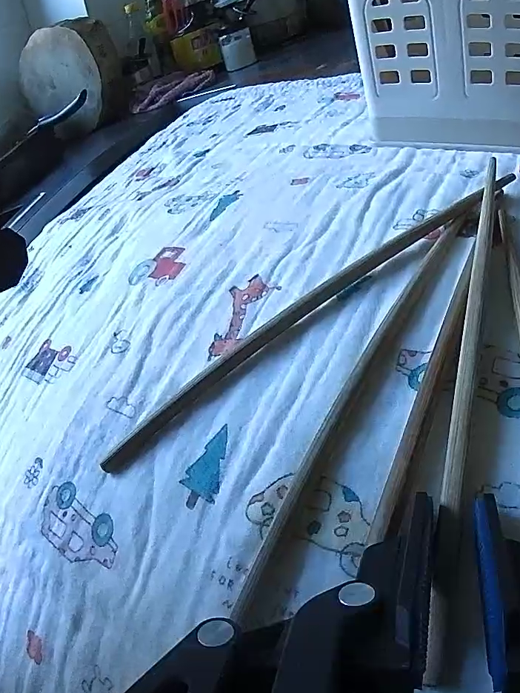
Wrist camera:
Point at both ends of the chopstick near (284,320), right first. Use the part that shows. (484,192) and (103,471)
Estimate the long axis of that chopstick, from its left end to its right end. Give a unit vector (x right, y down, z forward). [0.81, -0.59, 0.07]
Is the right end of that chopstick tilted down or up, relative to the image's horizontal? Up
